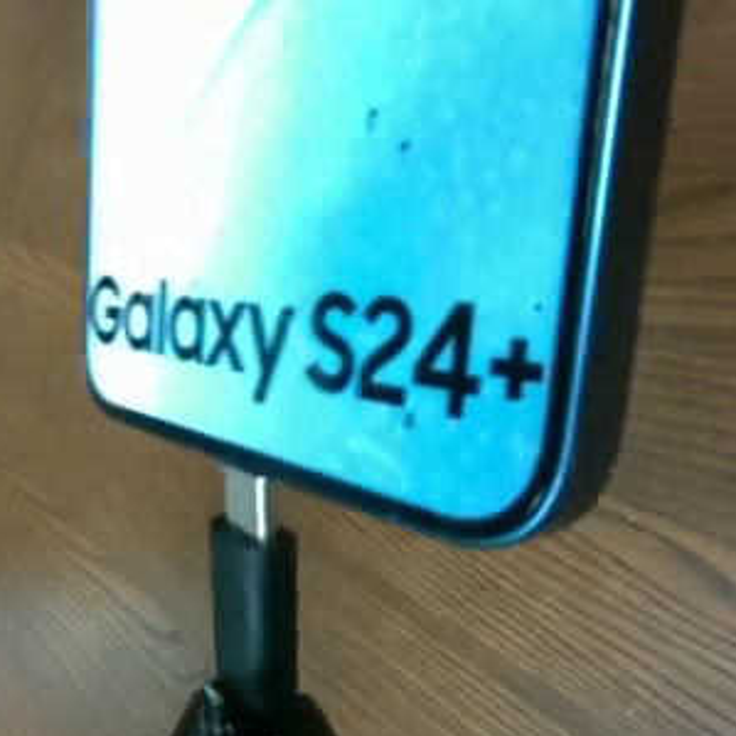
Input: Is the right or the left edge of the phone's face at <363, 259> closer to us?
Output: Right
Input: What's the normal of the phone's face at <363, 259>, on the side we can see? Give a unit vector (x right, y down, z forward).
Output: [-0.68, -0.01, -0.73]
